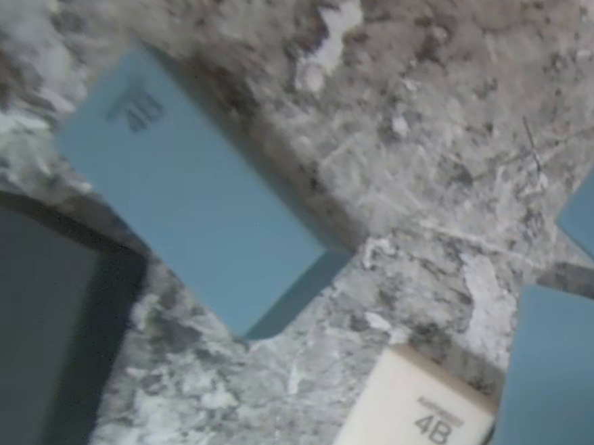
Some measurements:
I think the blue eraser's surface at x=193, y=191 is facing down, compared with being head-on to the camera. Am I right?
no
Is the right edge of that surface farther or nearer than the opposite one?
nearer
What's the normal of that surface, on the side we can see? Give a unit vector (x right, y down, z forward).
(-0.59, -0.10, -0.80)
